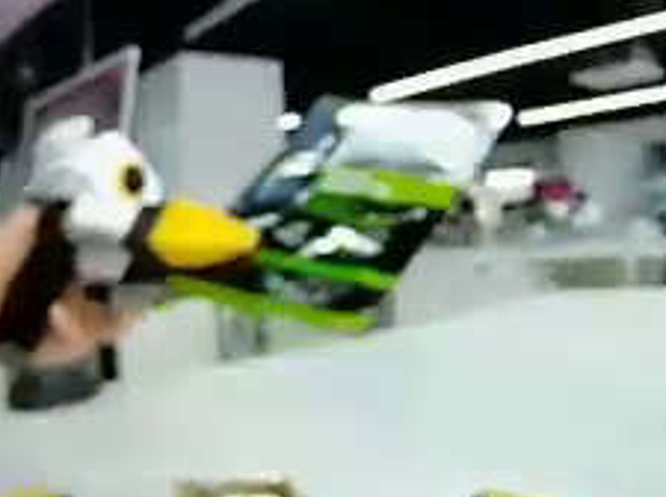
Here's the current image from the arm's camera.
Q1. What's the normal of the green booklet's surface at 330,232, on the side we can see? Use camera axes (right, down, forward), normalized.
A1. (-0.30, -0.54, -0.79)

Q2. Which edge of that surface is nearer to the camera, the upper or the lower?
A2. the lower edge

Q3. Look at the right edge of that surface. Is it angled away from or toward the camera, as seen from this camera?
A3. toward the camera

